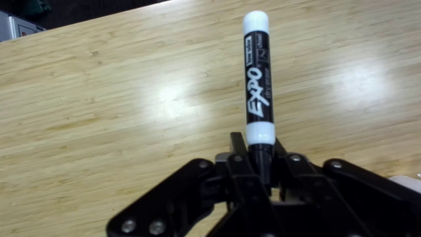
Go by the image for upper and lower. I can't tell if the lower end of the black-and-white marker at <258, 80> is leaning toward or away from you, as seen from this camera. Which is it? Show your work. Ends: lower <260, 145>; upper <255, 10>
Axis, upper to lower (right, down, forward): [-0.01, 0.97, -0.25]
Result: Toward.
